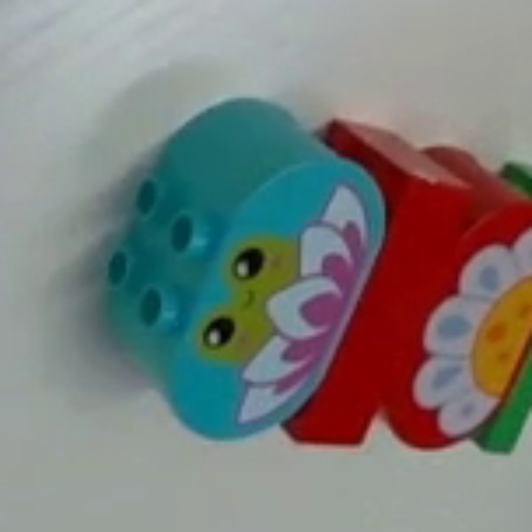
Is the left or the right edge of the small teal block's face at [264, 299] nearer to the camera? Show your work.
Normal (right, down, forward): [0.48, 0.46, -0.75]
Result: Left
